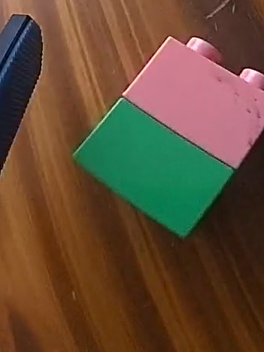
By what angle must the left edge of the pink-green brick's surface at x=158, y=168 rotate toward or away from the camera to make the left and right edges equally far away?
Turn it toward the camera by 7°
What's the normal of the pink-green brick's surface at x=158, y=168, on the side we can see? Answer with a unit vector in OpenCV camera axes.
(-0.17, -0.07, -0.98)
